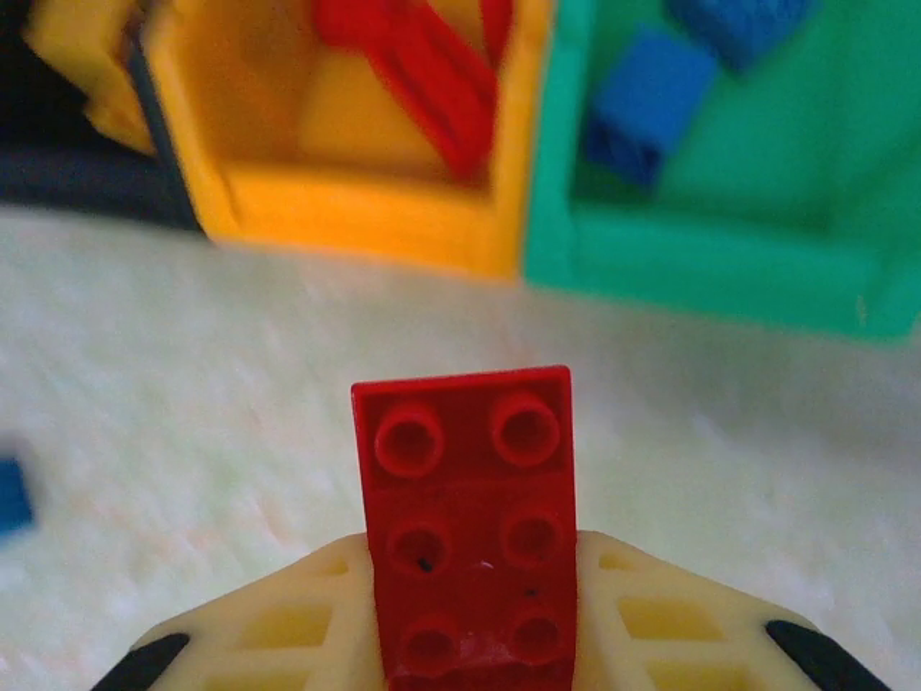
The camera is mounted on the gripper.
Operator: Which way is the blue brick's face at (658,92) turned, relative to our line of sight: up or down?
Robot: up
